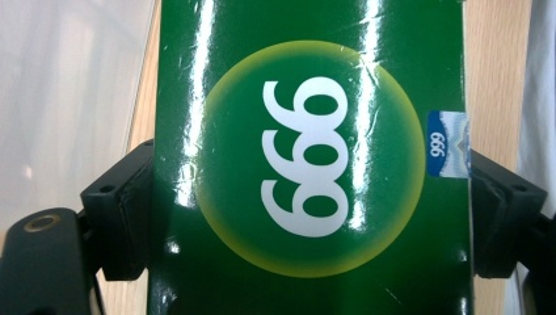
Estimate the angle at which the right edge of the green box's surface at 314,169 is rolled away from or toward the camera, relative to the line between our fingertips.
Toward by 3°
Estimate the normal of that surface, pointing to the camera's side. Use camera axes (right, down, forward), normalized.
[-0.05, -0.03, -1.00]
